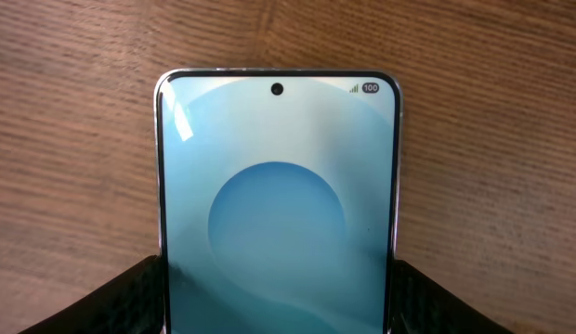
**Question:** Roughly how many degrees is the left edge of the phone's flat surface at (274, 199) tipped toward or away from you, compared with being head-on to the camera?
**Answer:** 2° toward me

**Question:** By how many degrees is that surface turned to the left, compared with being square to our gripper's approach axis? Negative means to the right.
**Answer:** -3

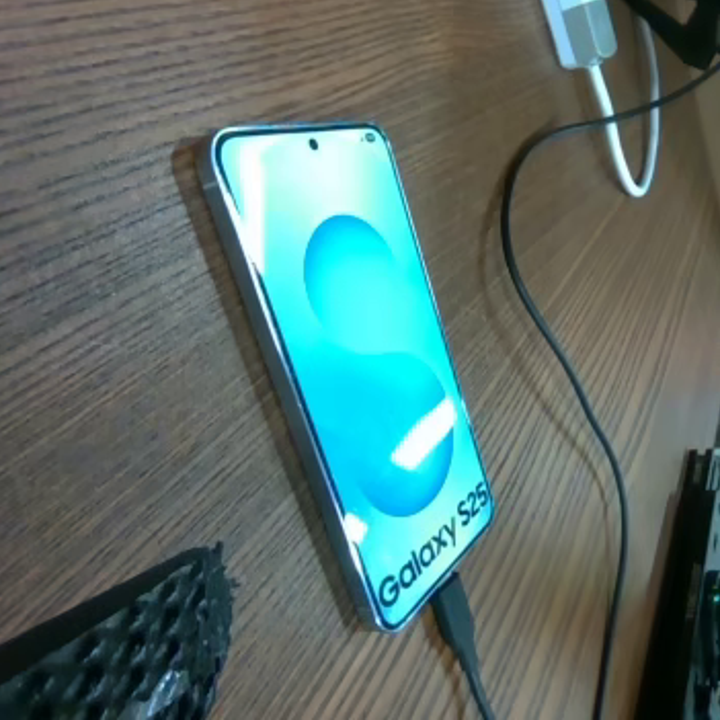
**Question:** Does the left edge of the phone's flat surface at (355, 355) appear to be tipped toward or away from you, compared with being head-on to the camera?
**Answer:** toward me

